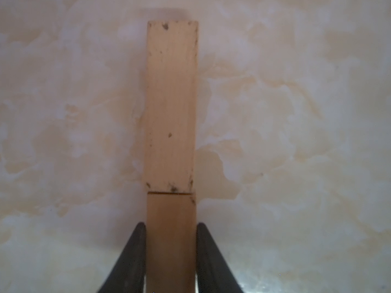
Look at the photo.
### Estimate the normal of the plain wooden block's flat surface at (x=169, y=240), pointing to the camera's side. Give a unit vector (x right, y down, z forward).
[0.11, 0.06, -0.99]

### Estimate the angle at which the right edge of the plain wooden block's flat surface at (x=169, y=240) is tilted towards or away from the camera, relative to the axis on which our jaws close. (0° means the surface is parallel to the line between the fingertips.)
1° towards.

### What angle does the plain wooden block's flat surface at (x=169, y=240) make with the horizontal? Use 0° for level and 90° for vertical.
3°.

